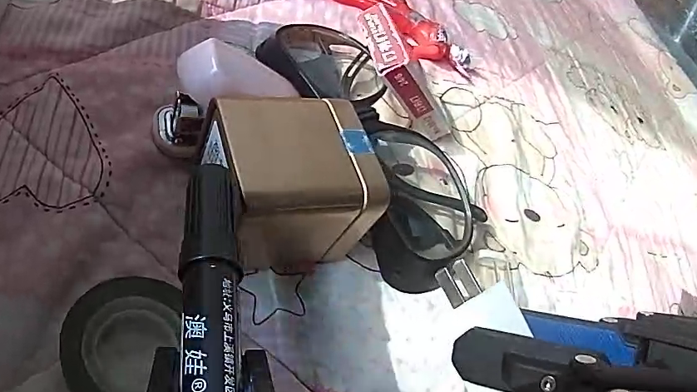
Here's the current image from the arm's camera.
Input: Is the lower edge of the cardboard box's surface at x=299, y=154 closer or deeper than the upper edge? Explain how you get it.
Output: Normal (right, down, forward): (0.42, -0.51, -0.75)
Result: Closer
